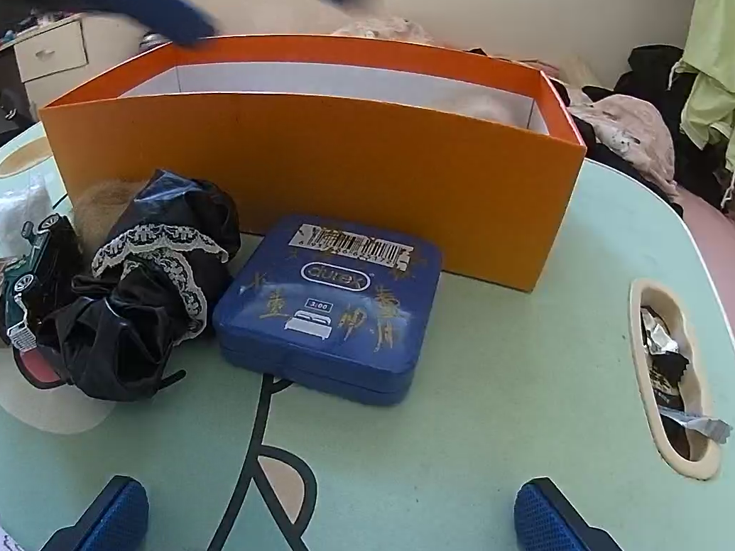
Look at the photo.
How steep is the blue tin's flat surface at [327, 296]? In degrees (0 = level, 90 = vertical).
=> 4 deg
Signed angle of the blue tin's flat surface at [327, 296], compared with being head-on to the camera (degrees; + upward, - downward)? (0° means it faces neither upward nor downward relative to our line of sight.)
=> 43
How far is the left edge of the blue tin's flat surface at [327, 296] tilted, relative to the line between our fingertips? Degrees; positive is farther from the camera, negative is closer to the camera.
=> 0
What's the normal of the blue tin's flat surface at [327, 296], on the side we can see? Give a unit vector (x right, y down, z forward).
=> [0.08, -0.72, -0.69]
